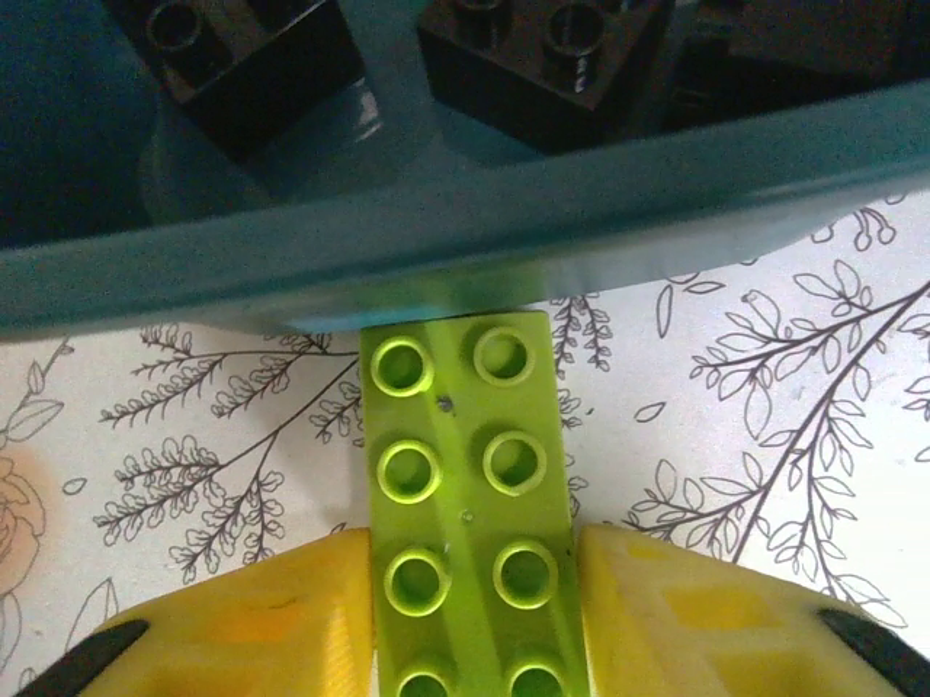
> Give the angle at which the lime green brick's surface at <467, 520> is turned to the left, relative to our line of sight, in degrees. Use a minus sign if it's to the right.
3
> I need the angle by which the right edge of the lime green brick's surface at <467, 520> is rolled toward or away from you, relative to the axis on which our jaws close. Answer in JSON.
{"direction": "toward", "degrees": 1}
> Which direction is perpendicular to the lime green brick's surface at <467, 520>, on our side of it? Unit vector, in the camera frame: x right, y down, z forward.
x=-0.05, y=-0.13, z=-0.99
